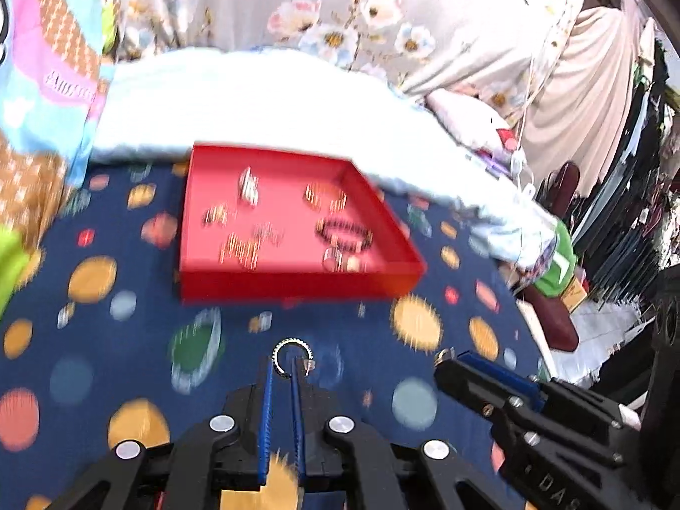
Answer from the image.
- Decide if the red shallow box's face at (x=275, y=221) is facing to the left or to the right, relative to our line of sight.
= Right.
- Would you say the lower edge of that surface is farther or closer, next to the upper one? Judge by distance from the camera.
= Closer.
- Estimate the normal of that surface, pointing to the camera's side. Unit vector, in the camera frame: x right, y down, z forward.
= x=0.34, y=-0.70, z=-0.63
